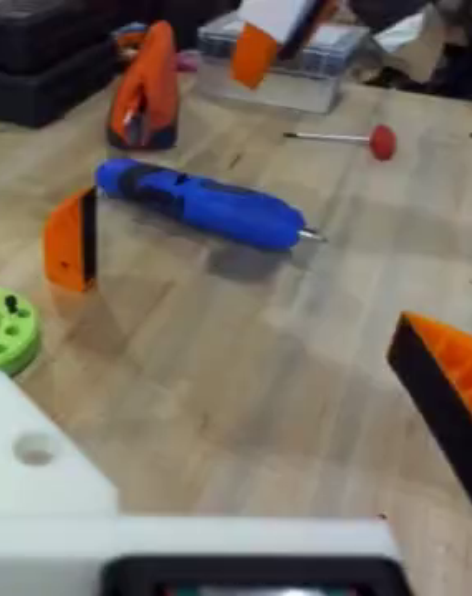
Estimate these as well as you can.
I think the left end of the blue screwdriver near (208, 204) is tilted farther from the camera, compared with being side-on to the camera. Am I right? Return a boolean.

true

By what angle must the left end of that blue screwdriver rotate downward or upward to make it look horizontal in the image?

turn it down by 18 degrees

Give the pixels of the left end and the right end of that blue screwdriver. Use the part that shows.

(97, 169) and (323, 241)

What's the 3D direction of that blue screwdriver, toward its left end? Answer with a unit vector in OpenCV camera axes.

x=-0.88, y=-0.35, z=0.32

